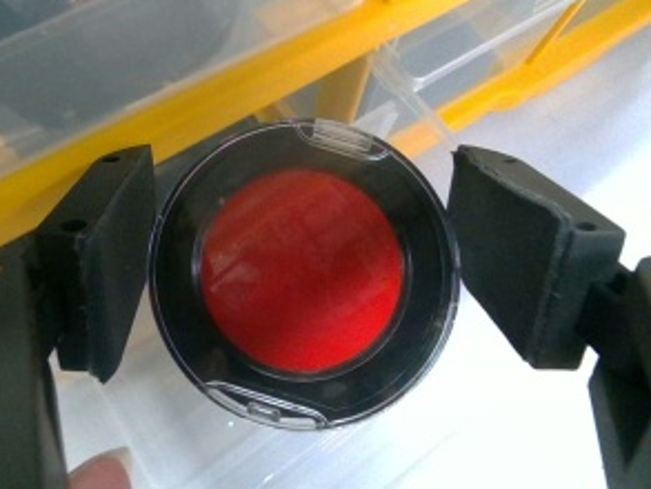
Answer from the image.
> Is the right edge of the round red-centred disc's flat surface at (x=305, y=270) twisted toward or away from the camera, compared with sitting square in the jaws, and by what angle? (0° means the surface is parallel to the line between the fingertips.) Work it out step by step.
Normal (right, down, forward): [0.13, -0.12, -0.98]
Line between the fingertips: [0.99, 0.00, 0.11]
Result: 1 degree away
